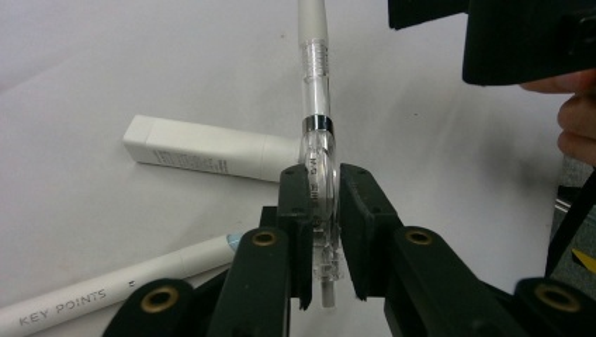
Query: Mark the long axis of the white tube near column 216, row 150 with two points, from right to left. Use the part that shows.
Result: column 297, row 162 and column 124, row 137
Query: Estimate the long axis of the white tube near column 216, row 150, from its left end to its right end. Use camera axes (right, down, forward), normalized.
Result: x=0.99, y=0.14, z=-0.01
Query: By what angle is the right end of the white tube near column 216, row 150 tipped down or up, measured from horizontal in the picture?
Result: Down by 8 degrees
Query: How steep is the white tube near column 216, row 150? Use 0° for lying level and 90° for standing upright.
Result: 3 degrees
